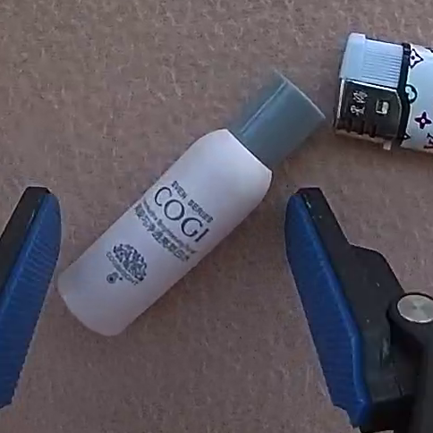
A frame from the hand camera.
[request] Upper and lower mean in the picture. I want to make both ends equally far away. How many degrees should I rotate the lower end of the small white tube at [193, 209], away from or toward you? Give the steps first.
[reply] Ends: lower [78, 319]; upper [303, 93]
Axis, upper to lower (right, down, forward): (-0.69, 0.71, 0.11)
Result: turn it toward me by 8 deg
